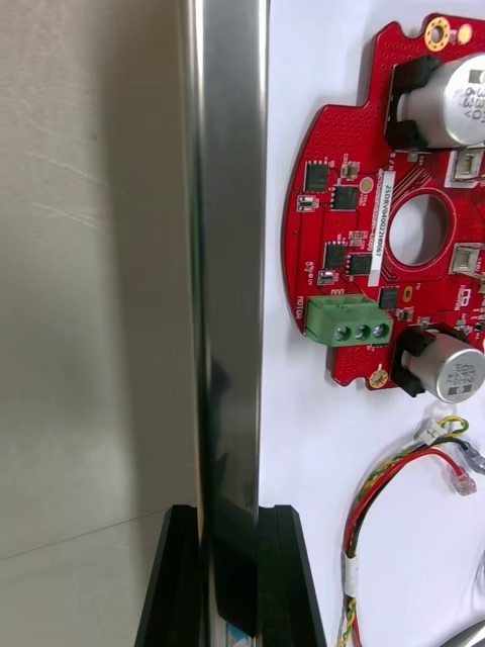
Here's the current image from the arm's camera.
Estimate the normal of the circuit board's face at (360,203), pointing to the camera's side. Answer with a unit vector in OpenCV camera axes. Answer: (0.29, 0.32, -0.90)
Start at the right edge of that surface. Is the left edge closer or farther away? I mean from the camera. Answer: closer
